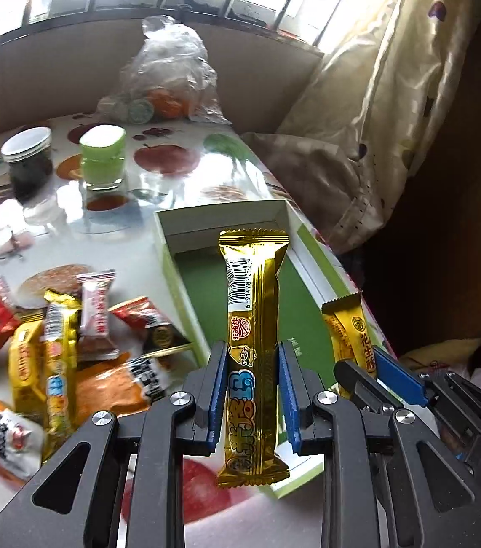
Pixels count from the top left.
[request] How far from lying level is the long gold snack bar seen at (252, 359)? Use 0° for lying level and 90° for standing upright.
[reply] 18°.
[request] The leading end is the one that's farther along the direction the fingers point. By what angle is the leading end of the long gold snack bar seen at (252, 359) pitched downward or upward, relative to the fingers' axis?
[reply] Upward by 59°.
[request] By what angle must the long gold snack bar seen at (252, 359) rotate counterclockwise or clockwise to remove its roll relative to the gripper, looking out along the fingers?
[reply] Turn it counterclockwise by 1°.
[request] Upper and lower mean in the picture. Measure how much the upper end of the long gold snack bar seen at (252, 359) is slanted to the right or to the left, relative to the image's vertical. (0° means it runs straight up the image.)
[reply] To the right by 1°.
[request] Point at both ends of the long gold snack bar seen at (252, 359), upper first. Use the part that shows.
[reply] (255, 228) and (249, 488)
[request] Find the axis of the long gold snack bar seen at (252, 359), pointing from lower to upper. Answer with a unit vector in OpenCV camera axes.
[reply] (0.03, -0.95, 0.30)
